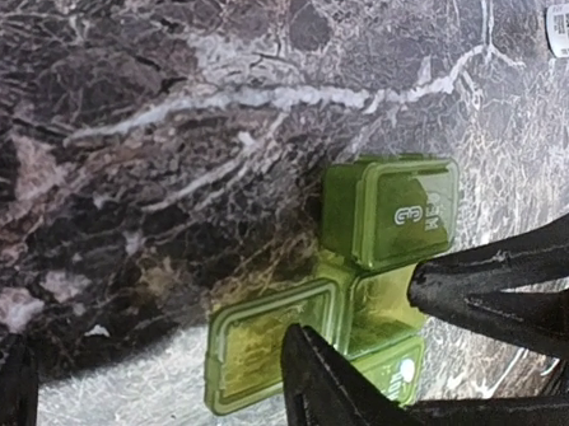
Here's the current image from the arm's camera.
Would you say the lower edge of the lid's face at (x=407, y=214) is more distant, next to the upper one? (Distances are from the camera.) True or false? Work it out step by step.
Normal (right, down, forward): [0.52, 0.16, -0.84]
Result: True
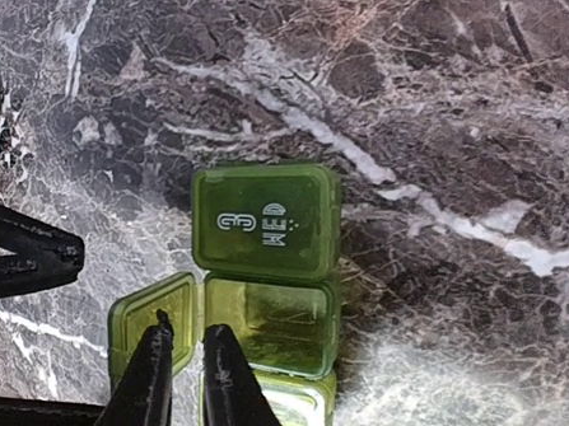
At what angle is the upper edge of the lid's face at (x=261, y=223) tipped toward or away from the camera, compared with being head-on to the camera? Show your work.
Normal (right, down, forward): [-0.39, 0.11, -0.91]
Result: Toward by 8°
